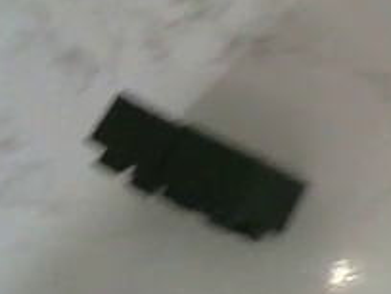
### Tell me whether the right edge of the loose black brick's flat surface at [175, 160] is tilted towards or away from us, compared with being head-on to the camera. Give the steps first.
Normal (right, down, forward): x=-0.56, y=-0.31, z=-0.77
Result: Towards

